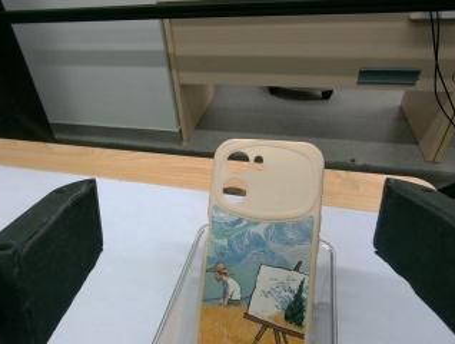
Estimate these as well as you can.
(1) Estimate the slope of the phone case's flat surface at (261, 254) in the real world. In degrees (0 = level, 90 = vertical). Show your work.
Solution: Normal (right, down, forward): [-0.20, -0.16, -0.97]
Up: [-0.05, -0.81, -0.59]
Result: 45 degrees
